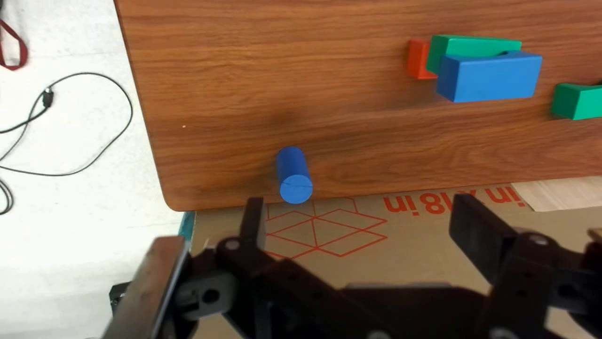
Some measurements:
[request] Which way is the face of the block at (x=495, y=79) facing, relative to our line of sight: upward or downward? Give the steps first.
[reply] Normal (right, down, forward): [0.04, 0.45, -0.89]
Result: Down
